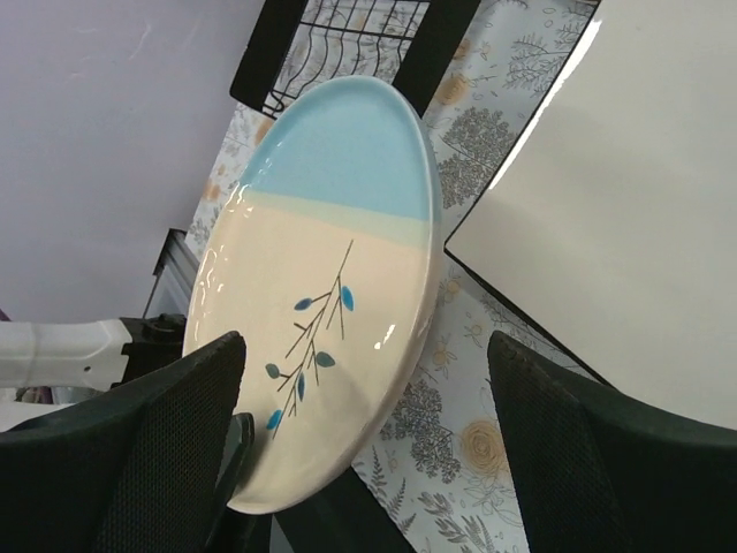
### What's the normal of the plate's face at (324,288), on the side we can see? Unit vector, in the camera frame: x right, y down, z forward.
(-0.74, -0.27, -0.62)

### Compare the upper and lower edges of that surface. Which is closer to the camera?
lower

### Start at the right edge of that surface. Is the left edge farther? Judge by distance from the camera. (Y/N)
Y

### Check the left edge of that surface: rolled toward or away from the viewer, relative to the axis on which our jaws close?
away

